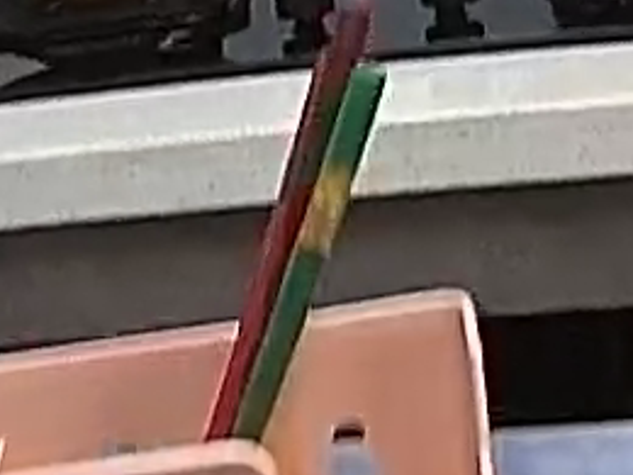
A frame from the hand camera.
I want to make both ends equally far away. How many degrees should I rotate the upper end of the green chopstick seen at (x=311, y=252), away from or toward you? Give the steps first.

Ends: upper (x=373, y=62); lower (x=244, y=440)
Axis, lower to upper (right, down, forward): [0.31, -0.88, -0.36]
Result: Turn it away from me by 22 degrees

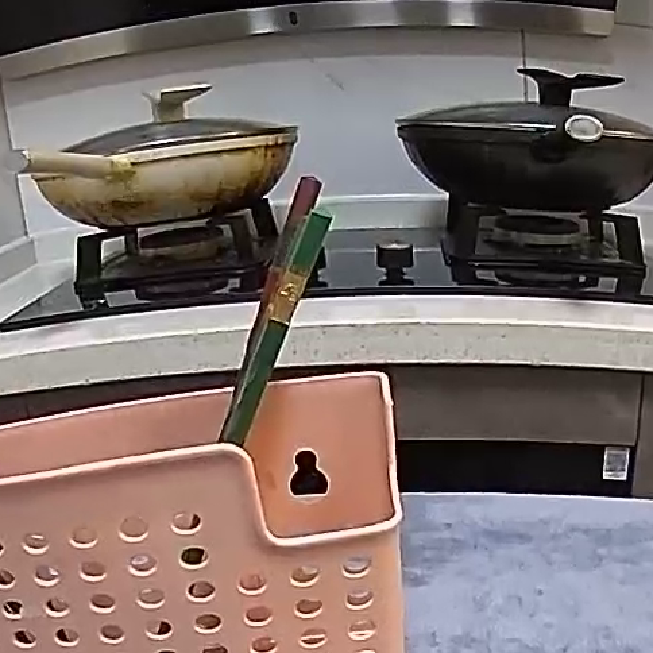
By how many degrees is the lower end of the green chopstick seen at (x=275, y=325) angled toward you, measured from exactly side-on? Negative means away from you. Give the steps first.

Ends: lower (x=230, y=445); upper (x=322, y=208)
Axis, upper to lower (right, down, forward): [-0.36, 0.90, 0.23]
Result: -15

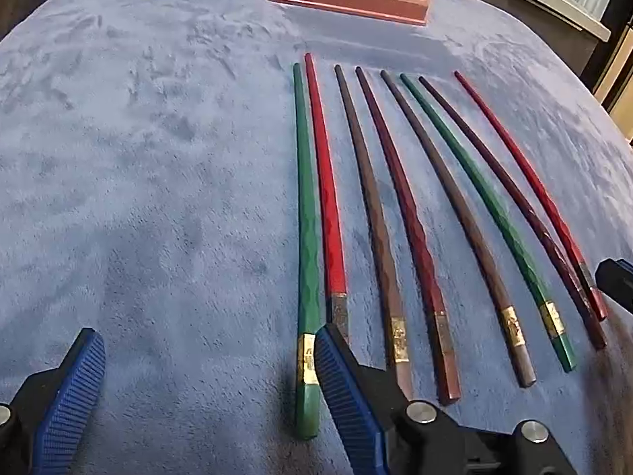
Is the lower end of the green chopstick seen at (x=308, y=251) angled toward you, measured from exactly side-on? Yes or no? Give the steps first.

Ends: lower (x=304, y=439); upper (x=297, y=62)
Axis, upper to lower (right, down, forward): [0.03, 0.79, -0.61]
Result: Yes

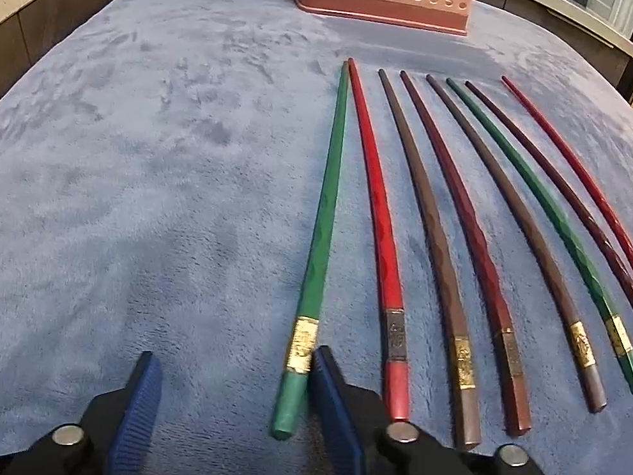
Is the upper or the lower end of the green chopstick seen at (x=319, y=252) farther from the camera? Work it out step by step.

Ends: upper (x=345, y=62); lower (x=279, y=439)
Axis, lower to upper (right, down, forward): [0.14, -0.74, 0.66]
Result: Upper

